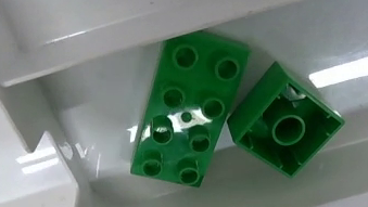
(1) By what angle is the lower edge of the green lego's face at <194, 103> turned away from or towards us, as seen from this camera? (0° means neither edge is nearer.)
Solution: 23° away from us
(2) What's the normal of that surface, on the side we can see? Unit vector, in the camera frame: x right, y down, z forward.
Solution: (0.01, 0.39, -0.92)
